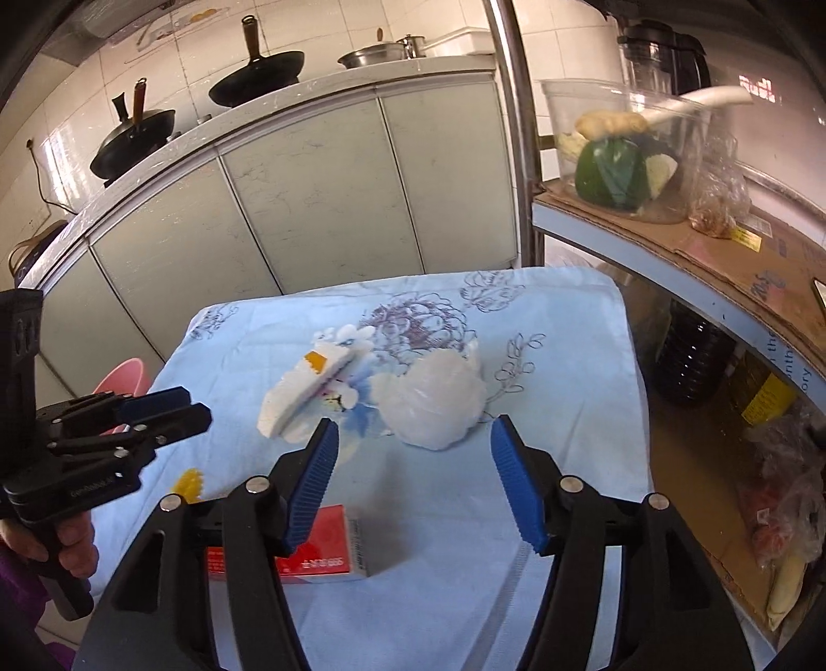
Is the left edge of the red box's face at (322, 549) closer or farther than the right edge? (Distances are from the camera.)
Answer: farther
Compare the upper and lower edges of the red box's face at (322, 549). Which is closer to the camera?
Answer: lower
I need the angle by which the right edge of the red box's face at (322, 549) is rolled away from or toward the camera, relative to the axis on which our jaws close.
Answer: 12 degrees toward
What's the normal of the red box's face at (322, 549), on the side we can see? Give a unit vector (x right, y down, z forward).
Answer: [-0.20, -0.73, -0.66]
